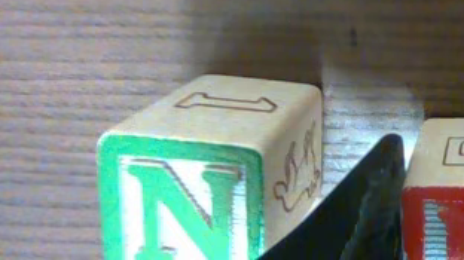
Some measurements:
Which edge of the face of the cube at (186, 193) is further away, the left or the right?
The left edge.
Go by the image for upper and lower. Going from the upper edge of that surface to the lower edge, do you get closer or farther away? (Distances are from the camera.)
Farther away.
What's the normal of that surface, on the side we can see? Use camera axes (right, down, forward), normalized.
(-0.44, 0.38, -0.81)
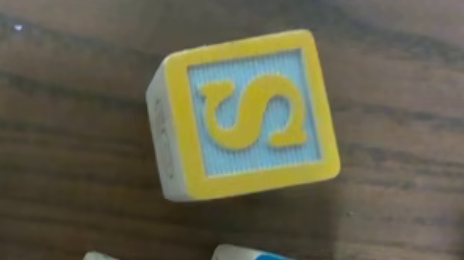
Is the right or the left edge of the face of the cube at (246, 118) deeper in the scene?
The right edge.
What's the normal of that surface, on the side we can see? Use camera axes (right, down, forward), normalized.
(0.28, -0.15, -0.95)
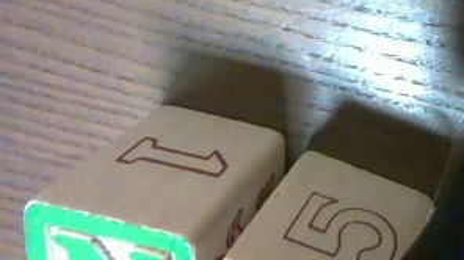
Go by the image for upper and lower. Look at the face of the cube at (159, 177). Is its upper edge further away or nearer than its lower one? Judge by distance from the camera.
Further away.
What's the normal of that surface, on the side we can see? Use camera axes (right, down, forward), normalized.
(-0.04, -0.81, -0.59)
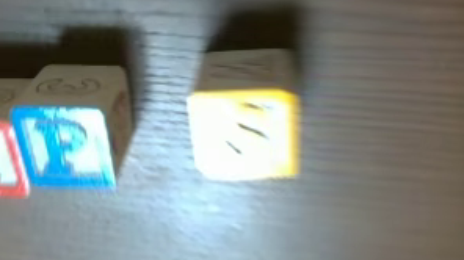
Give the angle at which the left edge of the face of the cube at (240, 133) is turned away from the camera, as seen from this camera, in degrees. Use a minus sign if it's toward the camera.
2
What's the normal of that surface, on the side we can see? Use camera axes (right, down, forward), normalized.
(-0.05, 0.54, -0.84)
